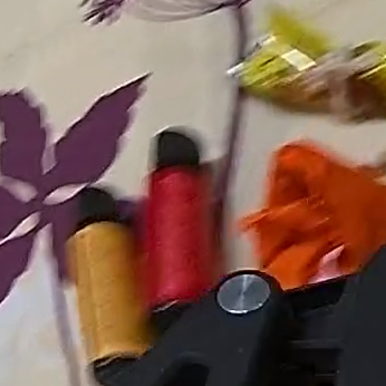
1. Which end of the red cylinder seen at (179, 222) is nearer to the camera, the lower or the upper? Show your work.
Ends: upper (181, 129); lower (181, 314)
Axis, lower to upper (right, down, forward): (0.04, -0.79, 0.61)
Result: Lower.
